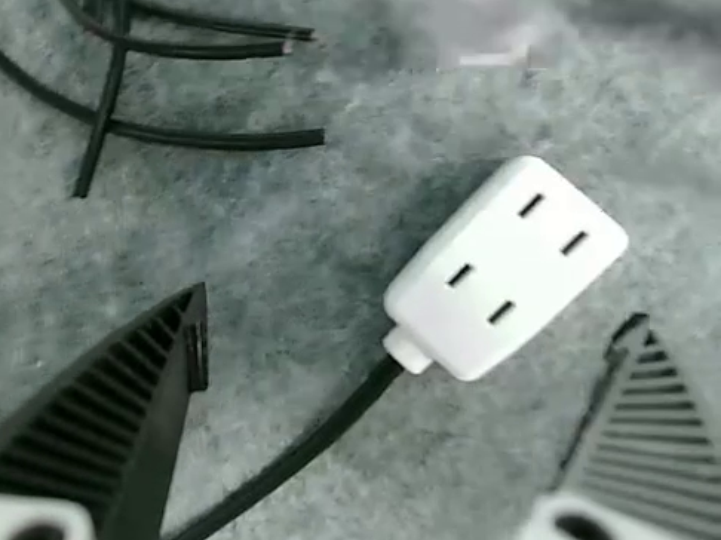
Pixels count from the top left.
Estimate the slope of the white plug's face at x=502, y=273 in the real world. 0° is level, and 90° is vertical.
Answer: 3°
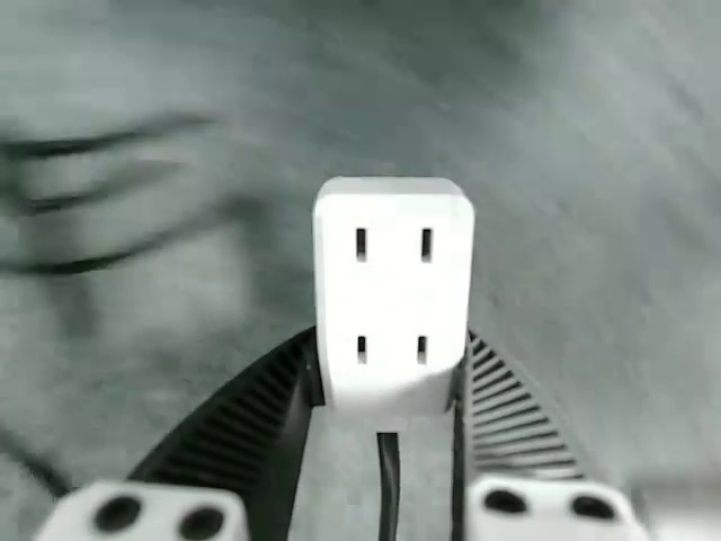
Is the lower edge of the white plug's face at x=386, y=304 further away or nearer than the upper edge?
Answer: Further away
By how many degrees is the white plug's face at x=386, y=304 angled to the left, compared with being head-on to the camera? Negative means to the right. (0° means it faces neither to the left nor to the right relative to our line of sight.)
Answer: 1
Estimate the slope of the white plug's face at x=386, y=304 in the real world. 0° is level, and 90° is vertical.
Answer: 1°
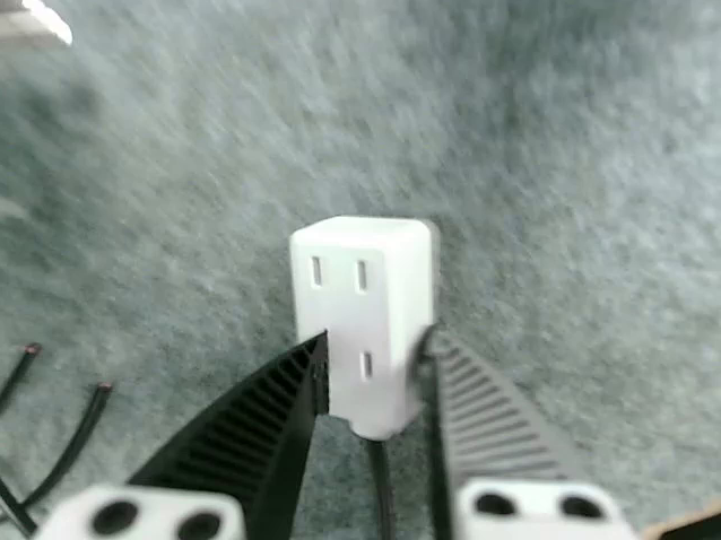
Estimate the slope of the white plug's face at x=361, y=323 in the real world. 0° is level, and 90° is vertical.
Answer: 17°
